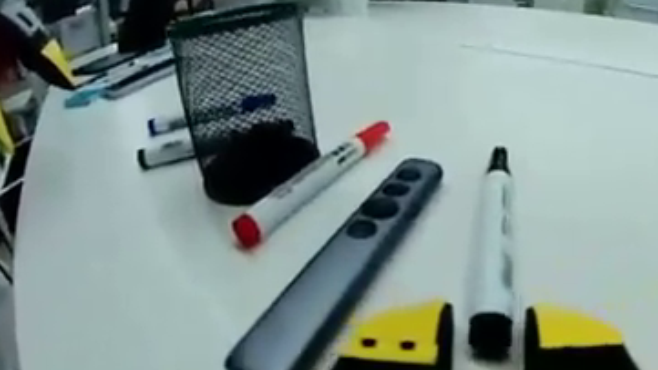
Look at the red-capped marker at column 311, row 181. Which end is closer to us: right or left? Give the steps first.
Ends: left column 236, row 240; right column 388, row 124
Axis, right to left (right, down, forward): [-0.62, 0.49, -0.61]
Result: left
